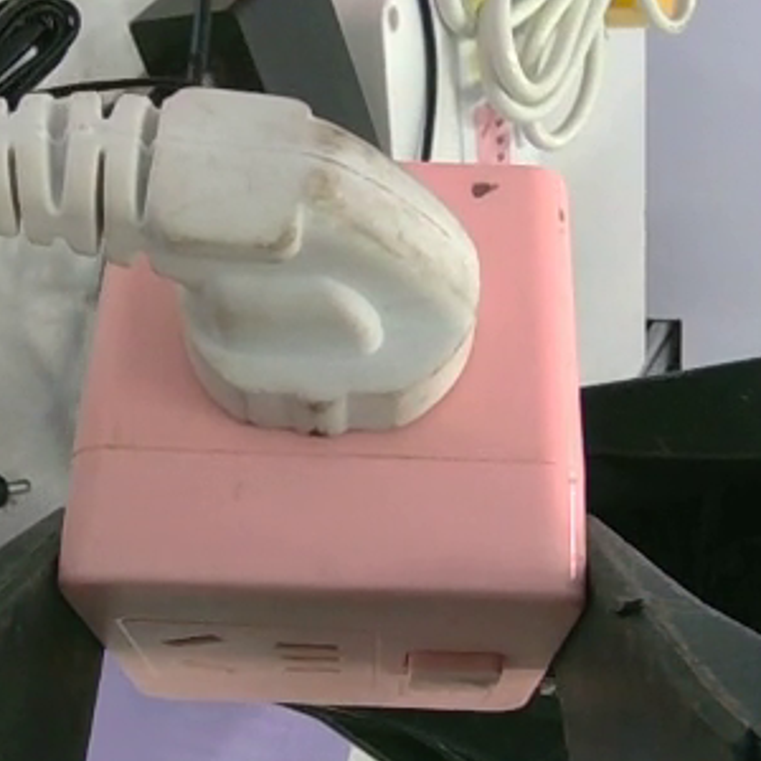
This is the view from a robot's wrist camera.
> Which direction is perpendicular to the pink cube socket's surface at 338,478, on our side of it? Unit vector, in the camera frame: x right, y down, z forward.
[0.06, -0.39, -0.92]
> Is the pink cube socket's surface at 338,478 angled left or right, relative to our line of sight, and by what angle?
Right by 1 deg.
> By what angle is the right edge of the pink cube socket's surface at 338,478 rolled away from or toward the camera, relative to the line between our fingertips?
Away from the camera by 3 deg.
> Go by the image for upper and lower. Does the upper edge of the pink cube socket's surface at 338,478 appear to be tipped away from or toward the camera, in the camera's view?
Away from the camera.
